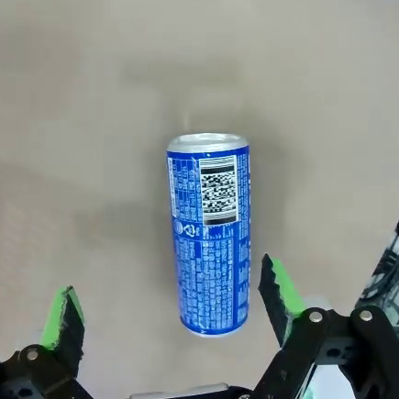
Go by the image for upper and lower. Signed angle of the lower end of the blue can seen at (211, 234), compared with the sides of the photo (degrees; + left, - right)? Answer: -2
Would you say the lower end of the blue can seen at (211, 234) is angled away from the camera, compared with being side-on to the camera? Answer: yes
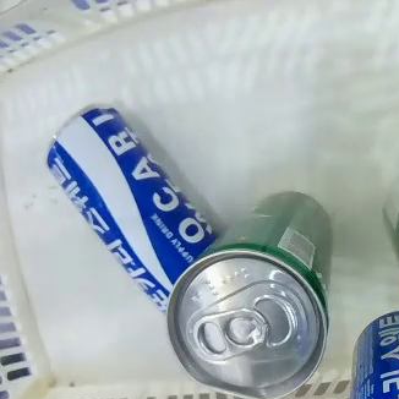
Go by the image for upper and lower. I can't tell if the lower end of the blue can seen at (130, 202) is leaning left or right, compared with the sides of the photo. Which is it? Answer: right
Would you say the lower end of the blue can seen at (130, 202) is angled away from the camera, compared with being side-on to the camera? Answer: no
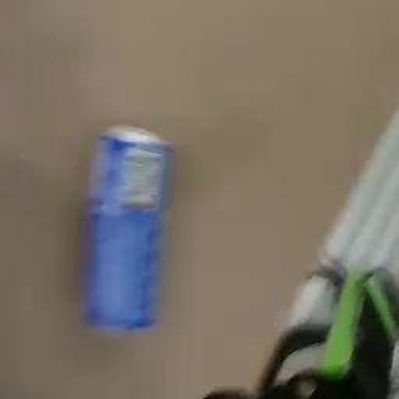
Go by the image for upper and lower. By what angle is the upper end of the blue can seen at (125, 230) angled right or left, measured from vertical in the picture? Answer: right by 4 degrees
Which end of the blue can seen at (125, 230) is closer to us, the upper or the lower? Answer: upper
